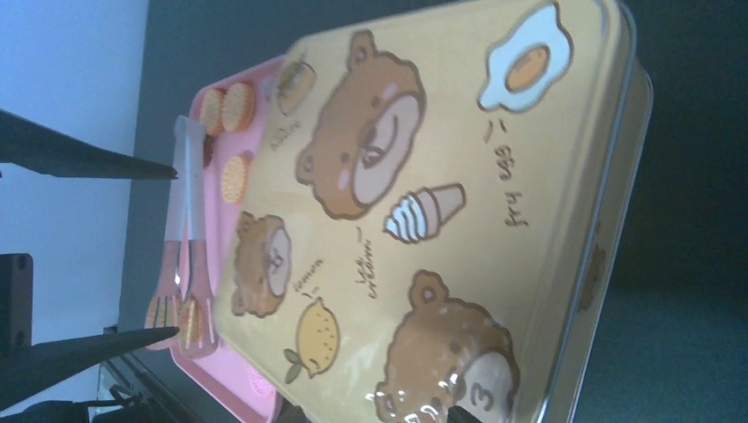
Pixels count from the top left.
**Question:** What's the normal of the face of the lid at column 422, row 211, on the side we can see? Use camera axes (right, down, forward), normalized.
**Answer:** [-0.68, -0.13, -0.72]

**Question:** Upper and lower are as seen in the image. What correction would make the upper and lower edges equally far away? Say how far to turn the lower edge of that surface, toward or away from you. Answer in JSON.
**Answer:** {"turn": "away", "degrees": 9}

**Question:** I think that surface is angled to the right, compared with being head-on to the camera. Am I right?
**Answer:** nope

